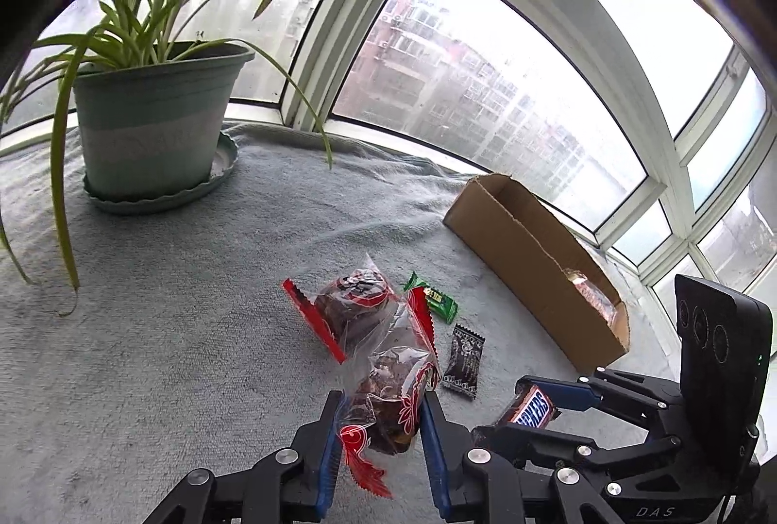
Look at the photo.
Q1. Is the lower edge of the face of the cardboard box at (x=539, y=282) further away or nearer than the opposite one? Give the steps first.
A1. Normal (right, down, forward): x=-0.65, y=0.34, z=-0.68
Result: further away

